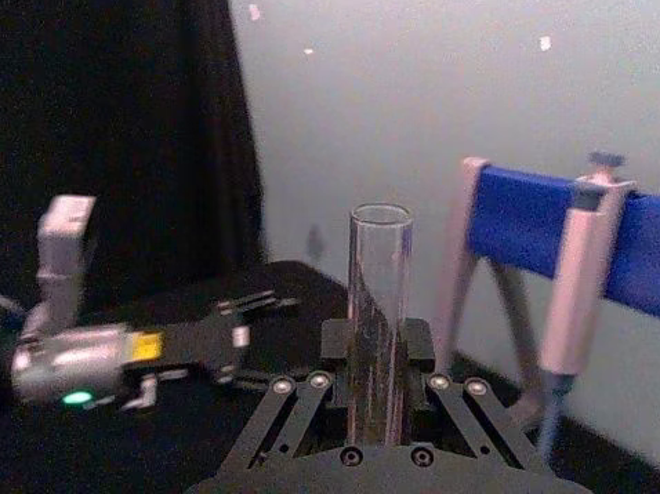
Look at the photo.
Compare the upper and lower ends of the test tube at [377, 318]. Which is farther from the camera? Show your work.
Ends: lower [379, 445]; upper [376, 204]
Axis, upper to lower (right, down, forward): (0.03, 0.96, 0.29)
Result: the lower end
